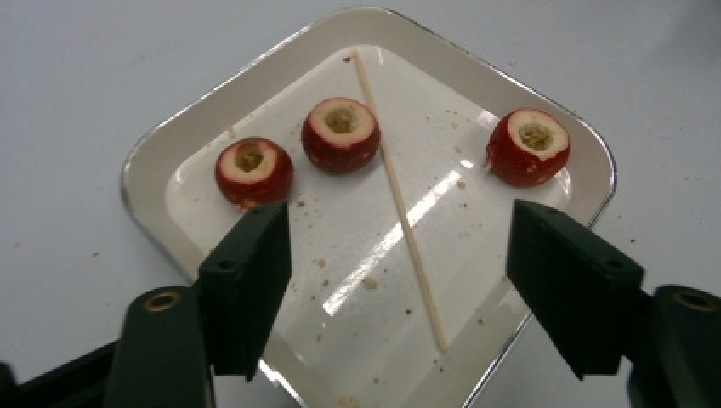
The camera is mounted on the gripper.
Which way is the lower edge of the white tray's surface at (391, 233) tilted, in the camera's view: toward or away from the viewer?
toward the viewer
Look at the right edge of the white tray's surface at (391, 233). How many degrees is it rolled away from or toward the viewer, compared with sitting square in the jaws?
0 degrees
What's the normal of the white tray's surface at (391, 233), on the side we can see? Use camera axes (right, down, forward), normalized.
[0.01, -0.47, -0.88]
